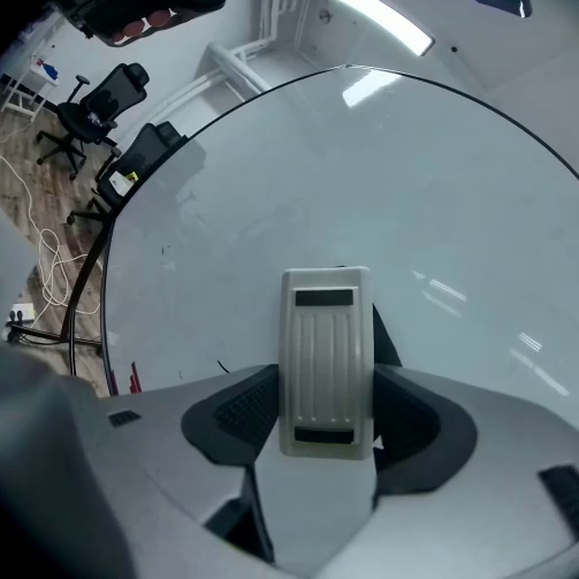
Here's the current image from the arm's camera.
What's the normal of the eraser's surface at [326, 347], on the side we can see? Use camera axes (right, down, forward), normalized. x=-0.32, y=-0.28, z=-0.91
